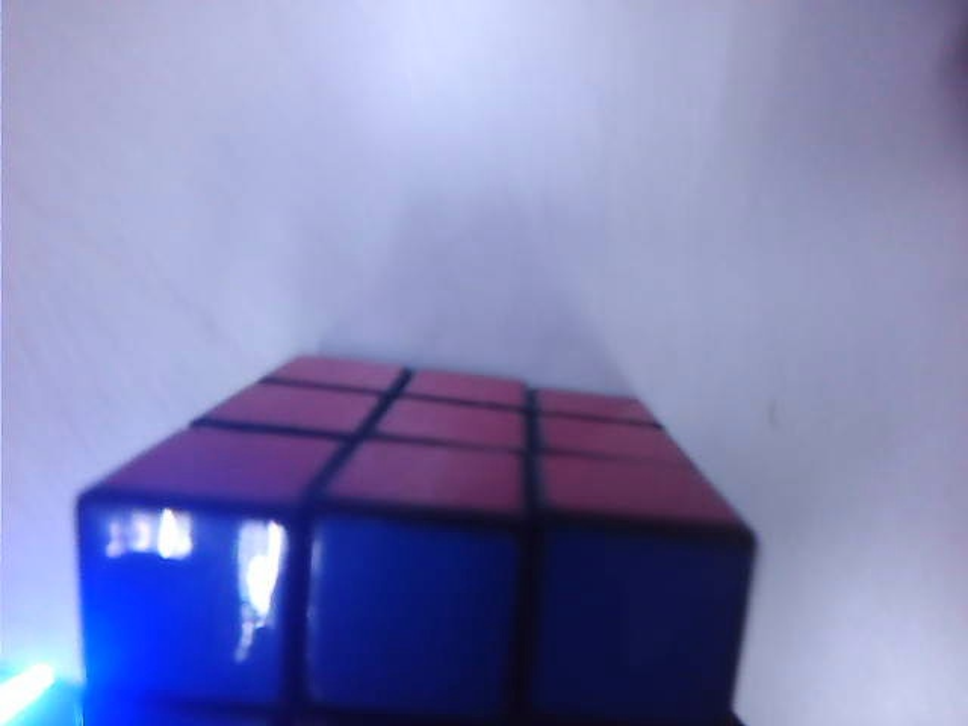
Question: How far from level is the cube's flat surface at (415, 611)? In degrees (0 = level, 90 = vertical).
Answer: 6°

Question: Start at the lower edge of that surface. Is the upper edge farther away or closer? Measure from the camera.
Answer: closer

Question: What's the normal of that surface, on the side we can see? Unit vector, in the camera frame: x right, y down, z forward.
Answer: x=0.01, y=0.19, z=-0.98

